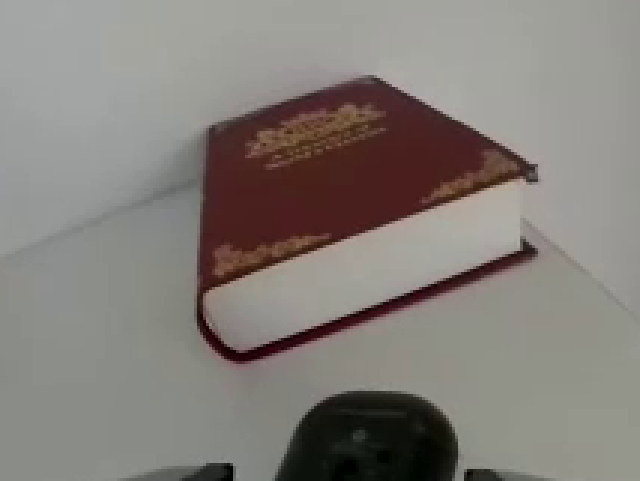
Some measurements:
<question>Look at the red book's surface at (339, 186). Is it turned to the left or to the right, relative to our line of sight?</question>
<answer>To the left</answer>
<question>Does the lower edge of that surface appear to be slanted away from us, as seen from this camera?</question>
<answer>No</answer>
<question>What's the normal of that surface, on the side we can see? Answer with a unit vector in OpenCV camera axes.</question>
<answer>x=-0.27, y=-0.81, z=-0.52</answer>
